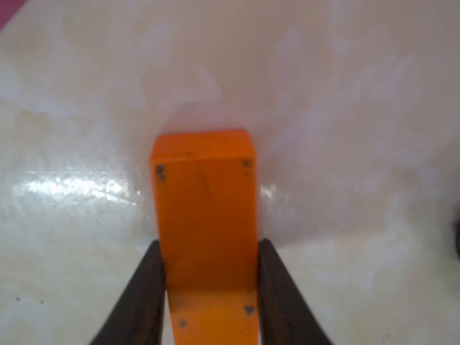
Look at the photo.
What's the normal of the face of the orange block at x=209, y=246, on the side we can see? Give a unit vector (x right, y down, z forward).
x=0.10, y=0.49, z=-0.87
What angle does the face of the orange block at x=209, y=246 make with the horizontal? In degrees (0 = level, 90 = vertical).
3°.
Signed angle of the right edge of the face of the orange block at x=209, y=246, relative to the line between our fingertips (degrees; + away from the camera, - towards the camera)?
2
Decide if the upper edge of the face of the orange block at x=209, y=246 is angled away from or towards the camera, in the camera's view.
Towards.
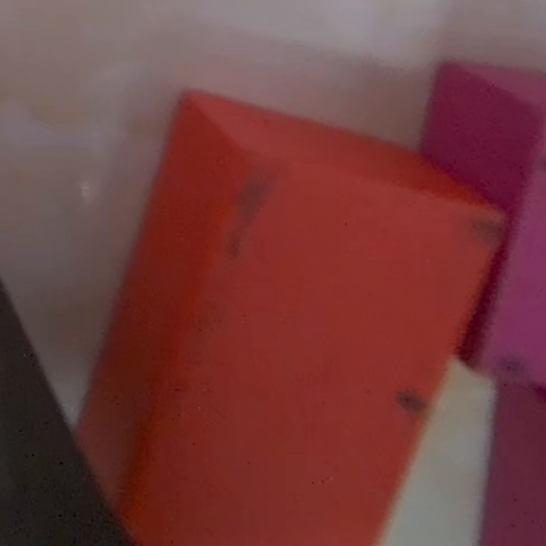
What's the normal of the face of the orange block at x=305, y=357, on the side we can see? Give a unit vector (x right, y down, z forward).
x=0.41, y=0.53, z=-0.75
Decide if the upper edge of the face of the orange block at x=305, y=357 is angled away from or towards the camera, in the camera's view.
Towards.
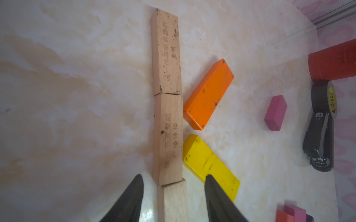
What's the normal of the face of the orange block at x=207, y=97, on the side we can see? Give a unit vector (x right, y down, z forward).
x=0.52, y=-0.05, z=-0.85
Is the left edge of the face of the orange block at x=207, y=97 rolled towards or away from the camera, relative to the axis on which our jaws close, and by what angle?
Towards by 30°.
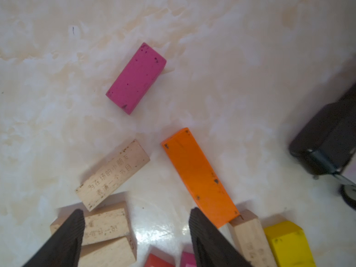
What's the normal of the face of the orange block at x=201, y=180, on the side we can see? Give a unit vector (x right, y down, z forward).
x=0.22, y=0.01, z=-0.98
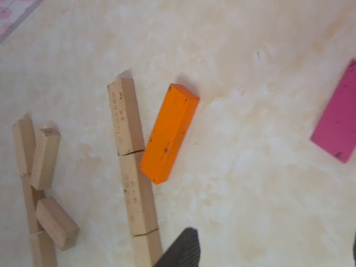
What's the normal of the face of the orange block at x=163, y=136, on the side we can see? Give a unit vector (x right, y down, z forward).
x=-0.73, y=0.08, z=-0.68
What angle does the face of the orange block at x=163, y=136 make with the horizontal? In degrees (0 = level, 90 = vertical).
1°.
